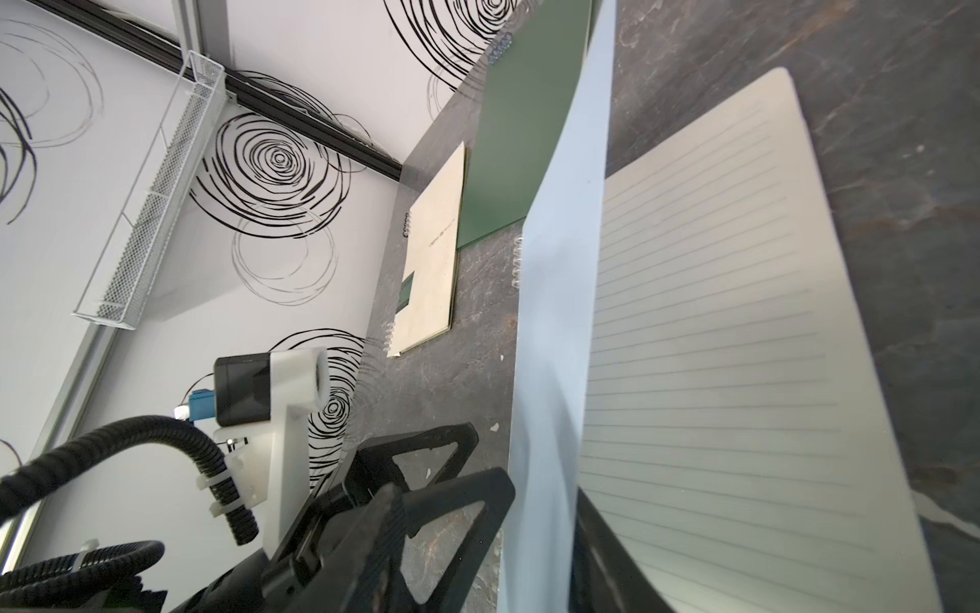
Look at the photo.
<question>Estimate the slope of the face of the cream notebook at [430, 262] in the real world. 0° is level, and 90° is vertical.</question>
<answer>0°</answer>
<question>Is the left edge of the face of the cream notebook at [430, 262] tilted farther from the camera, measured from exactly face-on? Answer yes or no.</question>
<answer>Yes</answer>
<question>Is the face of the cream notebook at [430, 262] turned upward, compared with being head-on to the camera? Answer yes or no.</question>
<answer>Yes</answer>
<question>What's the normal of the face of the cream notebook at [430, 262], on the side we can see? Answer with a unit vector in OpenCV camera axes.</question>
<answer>[-0.81, -0.27, -0.53]</answer>
